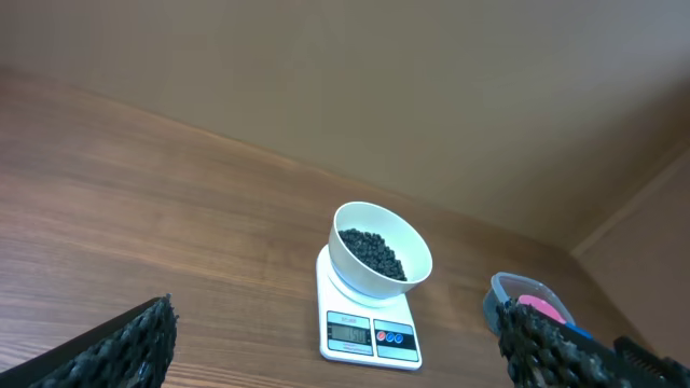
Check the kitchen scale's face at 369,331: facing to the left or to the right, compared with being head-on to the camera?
to the right
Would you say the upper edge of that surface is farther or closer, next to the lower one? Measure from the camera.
farther
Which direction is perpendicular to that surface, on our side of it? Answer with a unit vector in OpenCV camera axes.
x=0.42, y=-0.68, z=-0.59
